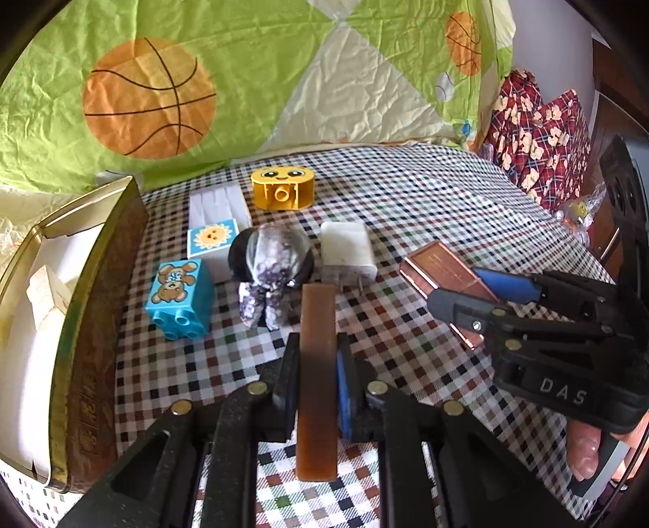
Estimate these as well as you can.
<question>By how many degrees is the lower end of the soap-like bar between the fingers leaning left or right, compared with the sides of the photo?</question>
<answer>left by 2°</answer>
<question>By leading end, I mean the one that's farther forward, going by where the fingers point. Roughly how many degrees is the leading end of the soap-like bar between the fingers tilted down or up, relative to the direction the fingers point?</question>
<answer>up by 44°</answer>
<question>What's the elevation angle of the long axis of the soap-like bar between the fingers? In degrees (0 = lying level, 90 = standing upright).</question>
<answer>12°</answer>
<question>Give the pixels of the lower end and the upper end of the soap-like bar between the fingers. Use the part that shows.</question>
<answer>[314, 481] and [321, 283]</answer>
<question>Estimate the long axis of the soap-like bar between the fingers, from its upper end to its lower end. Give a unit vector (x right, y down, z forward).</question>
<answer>x=-0.02, y=0.83, z=-0.55</answer>
